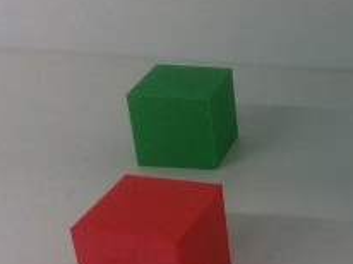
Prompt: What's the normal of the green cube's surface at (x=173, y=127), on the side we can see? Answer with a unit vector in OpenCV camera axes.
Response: x=-0.33, y=0.52, z=-0.78

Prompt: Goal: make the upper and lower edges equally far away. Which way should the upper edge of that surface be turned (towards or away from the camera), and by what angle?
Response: turn it away from the camera by 34°

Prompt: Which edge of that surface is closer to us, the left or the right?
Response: right

